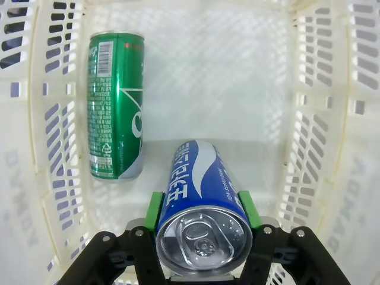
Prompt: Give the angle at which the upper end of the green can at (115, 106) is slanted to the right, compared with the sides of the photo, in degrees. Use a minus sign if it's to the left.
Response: 0

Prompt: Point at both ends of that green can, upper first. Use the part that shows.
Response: (117, 31) and (119, 180)

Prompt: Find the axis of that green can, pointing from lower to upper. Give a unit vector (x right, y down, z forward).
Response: (0.04, -0.97, -0.24)

